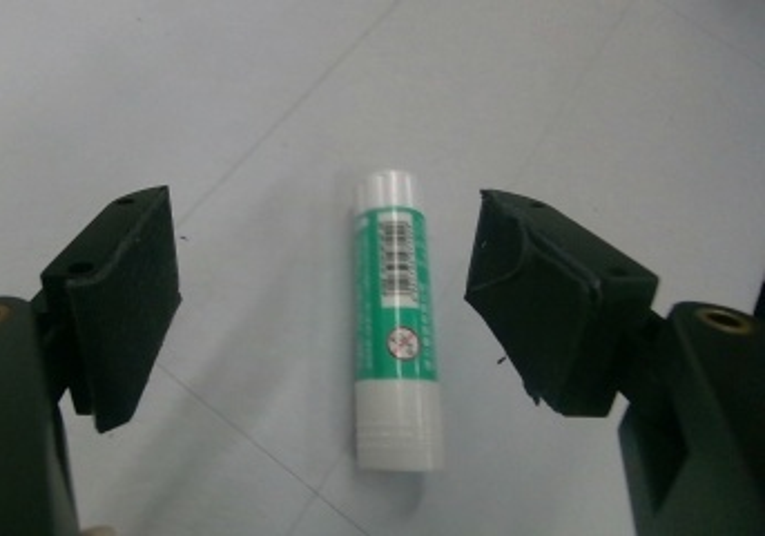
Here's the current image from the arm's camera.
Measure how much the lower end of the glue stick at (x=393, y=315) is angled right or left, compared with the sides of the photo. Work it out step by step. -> Ends: lower (x=402, y=469); upper (x=384, y=171)
Result: right by 4 degrees
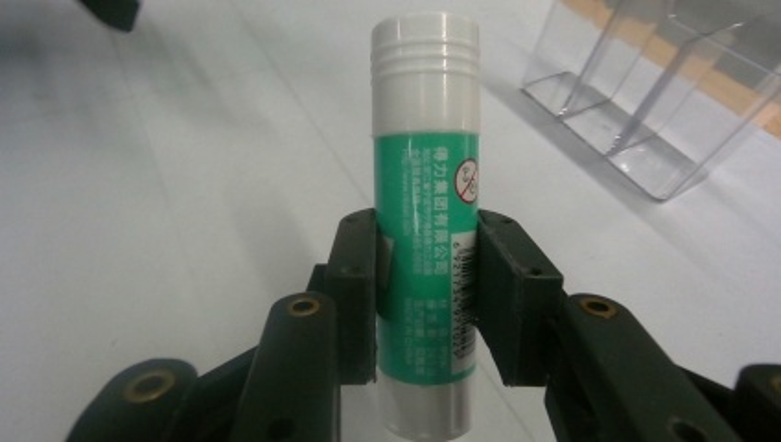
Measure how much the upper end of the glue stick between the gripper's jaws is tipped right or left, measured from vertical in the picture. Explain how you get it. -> Ends: upper (x=426, y=13); lower (x=420, y=439)
Result: right by 1 degree
